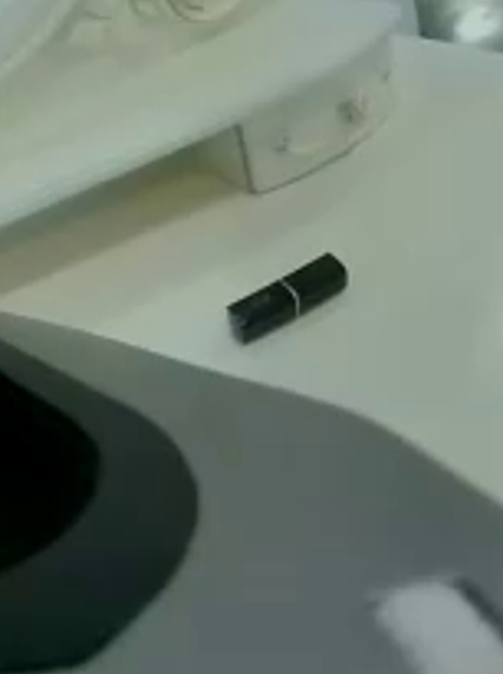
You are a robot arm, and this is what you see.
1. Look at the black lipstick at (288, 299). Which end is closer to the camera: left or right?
left
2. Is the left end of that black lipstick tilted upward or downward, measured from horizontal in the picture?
down
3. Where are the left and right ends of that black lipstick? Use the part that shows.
(230, 328) and (345, 267)
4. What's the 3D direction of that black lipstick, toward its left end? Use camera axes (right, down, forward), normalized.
x=-0.88, y=0.43, z=-0.21
